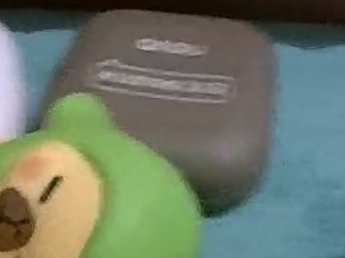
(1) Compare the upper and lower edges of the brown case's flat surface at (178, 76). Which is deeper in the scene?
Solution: Upper
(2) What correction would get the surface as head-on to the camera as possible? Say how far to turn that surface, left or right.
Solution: Turn it right by 1 degree
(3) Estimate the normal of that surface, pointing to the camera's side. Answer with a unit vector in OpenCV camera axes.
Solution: [-0.02, -0.65, -0.76]
